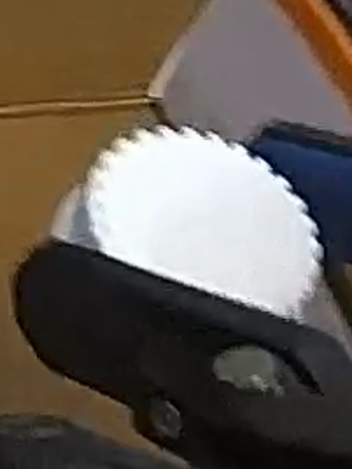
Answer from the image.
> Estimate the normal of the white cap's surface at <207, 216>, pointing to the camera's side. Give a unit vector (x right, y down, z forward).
[0.28, -0.61, -0.74]
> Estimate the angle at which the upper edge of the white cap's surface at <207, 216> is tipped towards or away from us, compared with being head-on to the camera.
41 degrees away.
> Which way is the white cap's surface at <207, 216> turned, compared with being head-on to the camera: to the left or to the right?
Right.
